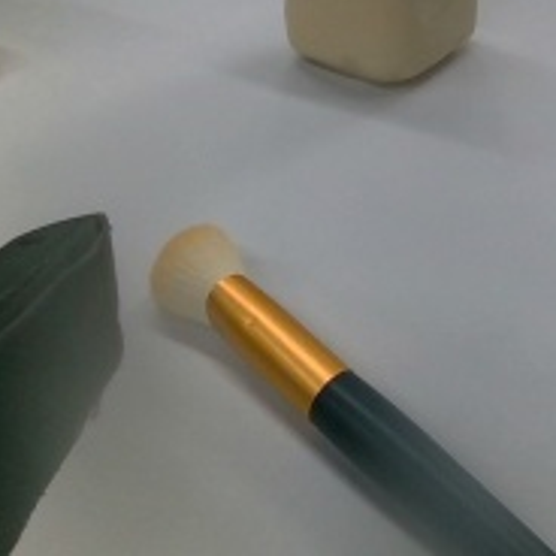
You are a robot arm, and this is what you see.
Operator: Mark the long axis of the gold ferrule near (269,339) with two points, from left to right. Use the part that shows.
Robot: (214,286) and (324,393)
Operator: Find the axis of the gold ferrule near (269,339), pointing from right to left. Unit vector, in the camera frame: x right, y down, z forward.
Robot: x=-0.62, y=-0.56, z=0.55
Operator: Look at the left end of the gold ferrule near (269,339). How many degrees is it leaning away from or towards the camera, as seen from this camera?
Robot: 31° away from the camera.
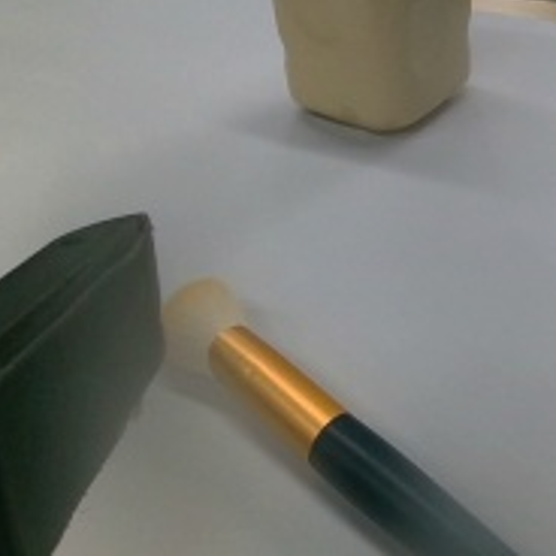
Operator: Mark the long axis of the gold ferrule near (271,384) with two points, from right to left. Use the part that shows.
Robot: (325,431) and (218,338)
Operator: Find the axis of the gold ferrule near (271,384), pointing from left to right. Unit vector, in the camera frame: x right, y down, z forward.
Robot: x=0.63, y=0.46, z=-0.62
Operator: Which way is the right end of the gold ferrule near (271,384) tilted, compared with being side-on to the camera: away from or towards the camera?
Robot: Towards the camera.
